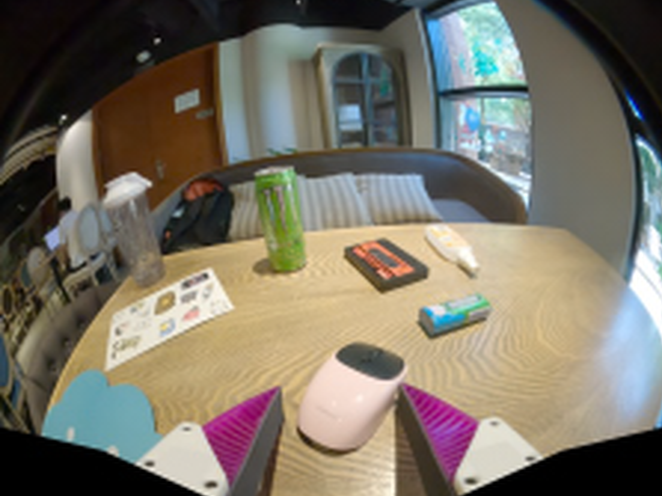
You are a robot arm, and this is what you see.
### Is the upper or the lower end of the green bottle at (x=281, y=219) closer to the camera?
Upper.

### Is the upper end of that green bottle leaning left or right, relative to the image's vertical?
Left.

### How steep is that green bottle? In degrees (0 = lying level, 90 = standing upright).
89°.

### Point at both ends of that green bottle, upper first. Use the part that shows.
(x=273, y=167) and (x=289, y=271)

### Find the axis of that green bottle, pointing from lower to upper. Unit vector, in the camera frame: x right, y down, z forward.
x=-0.08, y=-0.91, z=-0.40

